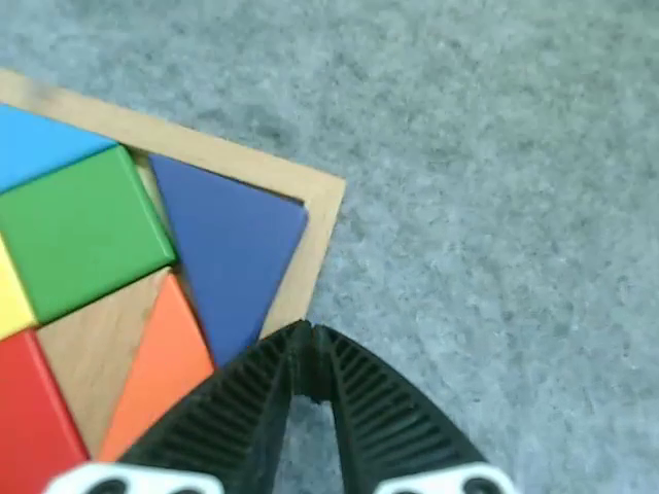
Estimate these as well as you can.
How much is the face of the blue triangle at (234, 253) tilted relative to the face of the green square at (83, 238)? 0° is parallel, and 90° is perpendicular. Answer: 1°.
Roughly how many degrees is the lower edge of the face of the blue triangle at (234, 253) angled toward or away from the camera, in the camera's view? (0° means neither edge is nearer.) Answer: 12° toward.
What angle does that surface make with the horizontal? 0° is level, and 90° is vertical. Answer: 1°.
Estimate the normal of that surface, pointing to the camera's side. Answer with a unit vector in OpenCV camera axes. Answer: [0.07, -0.23, -0.97]
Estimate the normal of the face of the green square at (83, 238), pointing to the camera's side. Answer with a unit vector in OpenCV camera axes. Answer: [0.09, -0.21, -0.97]
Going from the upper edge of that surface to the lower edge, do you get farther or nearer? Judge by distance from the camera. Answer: Nearer.
